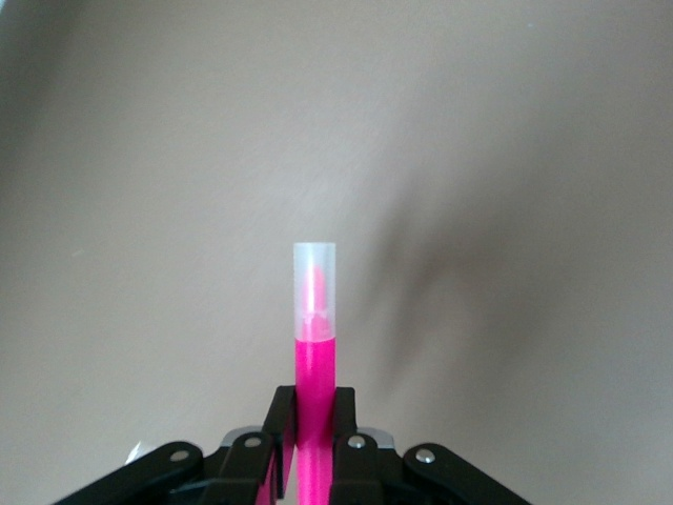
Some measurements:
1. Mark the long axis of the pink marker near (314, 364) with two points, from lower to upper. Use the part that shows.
(314, 504) and (314, 243)
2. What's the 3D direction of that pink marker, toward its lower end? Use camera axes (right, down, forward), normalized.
x=0.00, y=1.00, z=0.00
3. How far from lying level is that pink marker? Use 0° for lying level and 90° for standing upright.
8°
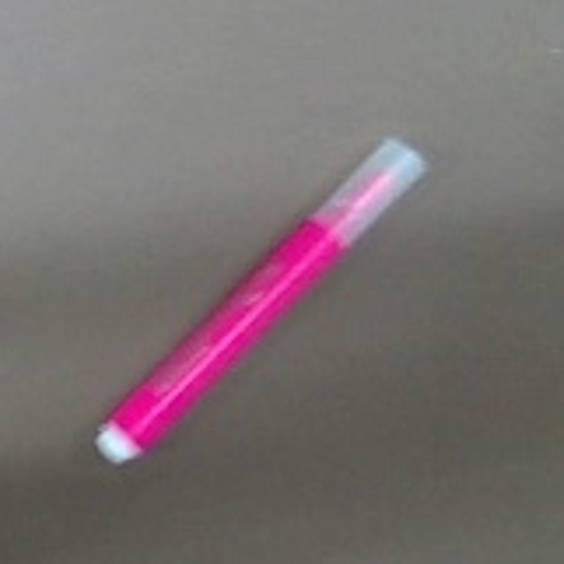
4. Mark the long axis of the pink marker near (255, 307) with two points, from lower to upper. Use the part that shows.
(107, 457) and (410, 149)
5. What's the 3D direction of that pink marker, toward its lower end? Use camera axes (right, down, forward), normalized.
x=-0.68, y=0.72, z=-0.14
